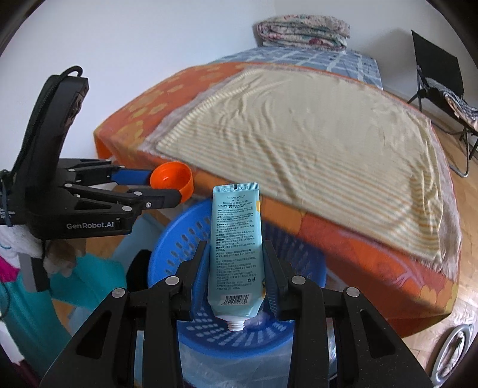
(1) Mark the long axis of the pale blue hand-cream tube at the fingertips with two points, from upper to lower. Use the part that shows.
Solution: (235, 182) and (236, 331)
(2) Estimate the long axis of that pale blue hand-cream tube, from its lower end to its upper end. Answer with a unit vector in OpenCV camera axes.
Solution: [-0.01, -0.78, 0.63]
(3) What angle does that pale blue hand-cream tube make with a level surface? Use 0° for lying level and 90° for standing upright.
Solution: 4 degrees.
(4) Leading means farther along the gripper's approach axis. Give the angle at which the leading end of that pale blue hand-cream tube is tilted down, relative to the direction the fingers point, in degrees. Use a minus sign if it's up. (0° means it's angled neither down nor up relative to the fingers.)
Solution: -38
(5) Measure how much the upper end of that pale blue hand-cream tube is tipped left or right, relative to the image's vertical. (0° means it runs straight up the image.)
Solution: 0 degrees.
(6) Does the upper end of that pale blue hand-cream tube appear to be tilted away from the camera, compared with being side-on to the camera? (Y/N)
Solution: Y
